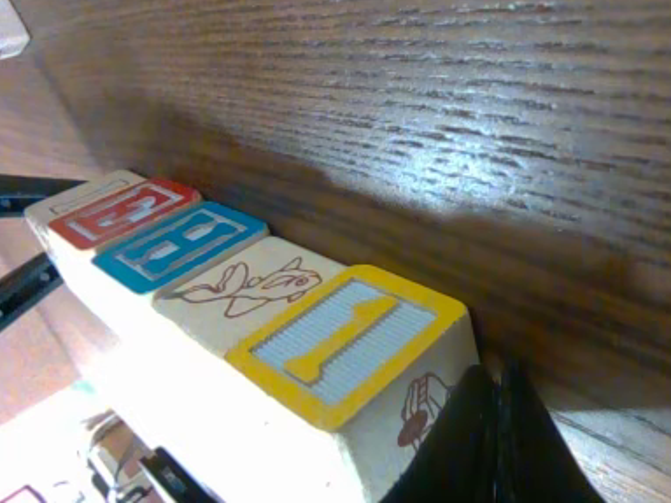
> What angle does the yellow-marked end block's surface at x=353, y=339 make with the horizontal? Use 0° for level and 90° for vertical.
90°.
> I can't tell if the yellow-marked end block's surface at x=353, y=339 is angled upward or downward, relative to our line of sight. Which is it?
Upward.
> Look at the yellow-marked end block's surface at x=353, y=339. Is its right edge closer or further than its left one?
Closer.
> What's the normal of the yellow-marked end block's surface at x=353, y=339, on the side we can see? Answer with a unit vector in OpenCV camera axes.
[-0.26, -0.82, -0.51]
